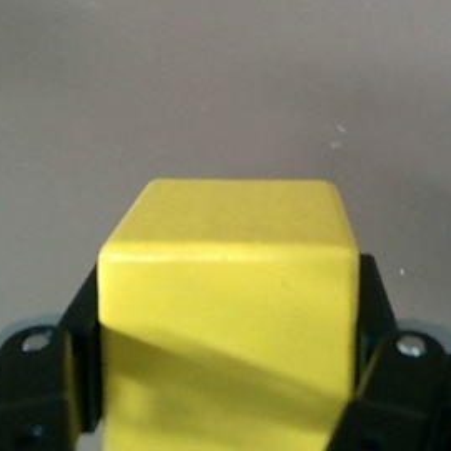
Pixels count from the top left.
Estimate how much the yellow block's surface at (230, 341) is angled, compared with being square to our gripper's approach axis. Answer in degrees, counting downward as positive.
-2
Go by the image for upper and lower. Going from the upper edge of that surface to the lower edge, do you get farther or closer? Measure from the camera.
farther
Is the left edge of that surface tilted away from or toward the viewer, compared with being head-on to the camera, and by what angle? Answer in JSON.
{"direction": "away", "degrees": 2}
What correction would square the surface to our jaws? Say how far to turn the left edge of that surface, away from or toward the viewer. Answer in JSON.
{"turn": "away", "degrees": 2}
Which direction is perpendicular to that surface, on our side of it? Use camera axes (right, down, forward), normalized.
[-0.05, 0.33, -0.94]
